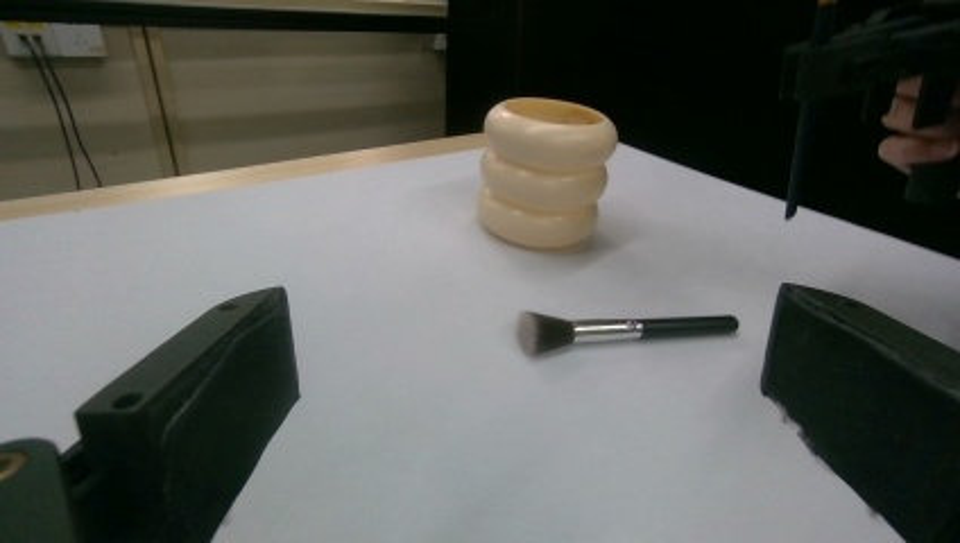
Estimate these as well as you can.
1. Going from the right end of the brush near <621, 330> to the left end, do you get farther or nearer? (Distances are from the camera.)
nearer
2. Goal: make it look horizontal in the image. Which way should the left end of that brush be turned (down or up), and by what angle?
turn it 3° up
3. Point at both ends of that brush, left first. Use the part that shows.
<517, 336> and <737, 324>
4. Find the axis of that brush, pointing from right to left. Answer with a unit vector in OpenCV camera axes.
x=-0.96, y=0.01, z=-0.27
